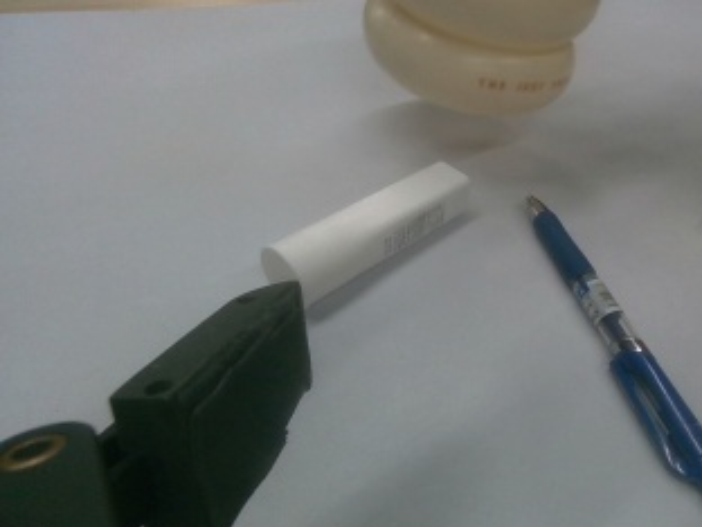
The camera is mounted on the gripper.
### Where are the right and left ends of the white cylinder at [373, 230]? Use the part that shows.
[469, 180] and [271, 284]

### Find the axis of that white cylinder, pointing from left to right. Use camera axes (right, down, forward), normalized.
(0.76, -0.44, 0.48)

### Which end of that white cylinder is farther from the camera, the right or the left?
the right end

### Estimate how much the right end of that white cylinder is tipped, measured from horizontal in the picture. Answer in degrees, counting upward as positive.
28

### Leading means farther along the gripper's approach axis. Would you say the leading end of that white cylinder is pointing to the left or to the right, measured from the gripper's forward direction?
to the right

